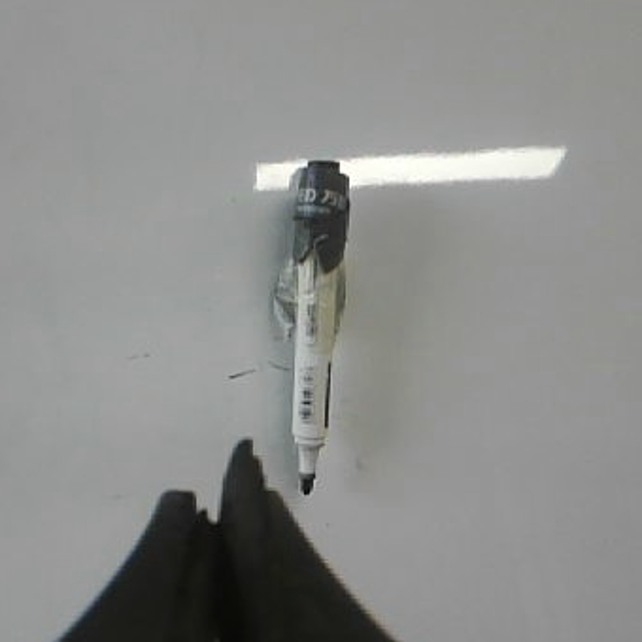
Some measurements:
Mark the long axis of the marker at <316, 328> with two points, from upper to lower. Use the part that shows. <325, 161> and <307, 493>
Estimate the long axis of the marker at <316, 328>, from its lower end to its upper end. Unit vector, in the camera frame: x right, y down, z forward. (0.05, -0.98, -0.21)
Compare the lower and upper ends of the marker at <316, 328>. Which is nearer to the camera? Upper.
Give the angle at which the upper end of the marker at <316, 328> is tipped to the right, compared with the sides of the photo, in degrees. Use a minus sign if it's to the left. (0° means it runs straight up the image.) 3
